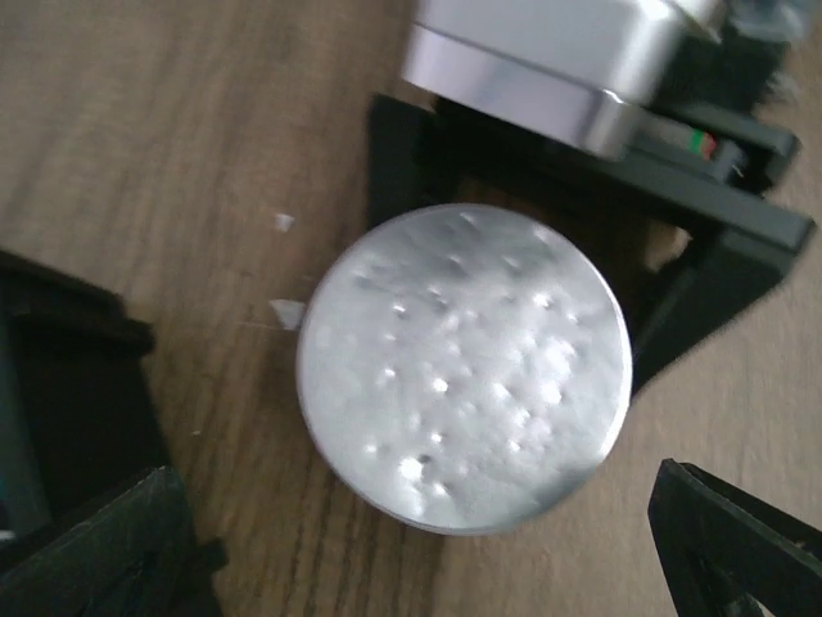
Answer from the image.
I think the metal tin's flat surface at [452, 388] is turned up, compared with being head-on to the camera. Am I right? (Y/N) Y
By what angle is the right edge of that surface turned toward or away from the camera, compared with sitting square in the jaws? Toward by 7°
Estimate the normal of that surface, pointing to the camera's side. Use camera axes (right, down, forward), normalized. [-0.14, -0.33, -0.93]
